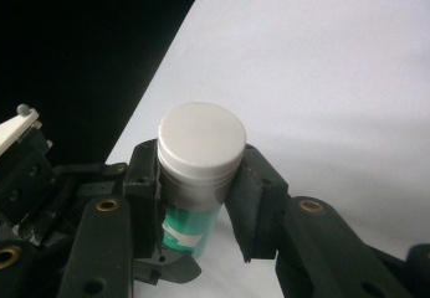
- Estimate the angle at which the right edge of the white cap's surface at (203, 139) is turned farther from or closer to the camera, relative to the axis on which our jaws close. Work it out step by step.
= Normal (right, down, forward): (0.16, -0.61, -0.78)
Line between the fingertips: (0.98, 0.01, 0.18)
Result: 1 degree farther
